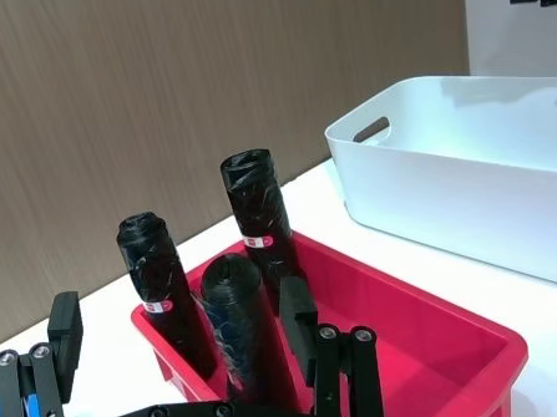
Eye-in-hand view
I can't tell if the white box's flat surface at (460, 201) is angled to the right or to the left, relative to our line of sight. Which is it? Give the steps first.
Normal (right, down, forward): x=-0.65, y=0.56, z=-0.51
Result: Left
